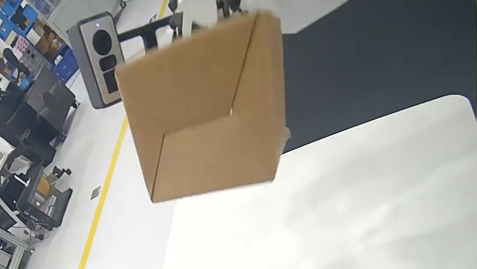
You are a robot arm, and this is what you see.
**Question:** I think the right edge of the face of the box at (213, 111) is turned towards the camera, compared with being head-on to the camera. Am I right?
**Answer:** Yes.

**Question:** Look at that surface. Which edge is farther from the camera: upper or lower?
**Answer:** The lower edge.

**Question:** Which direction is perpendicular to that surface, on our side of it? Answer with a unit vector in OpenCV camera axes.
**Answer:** [-0.09, 0.21, -0.97]

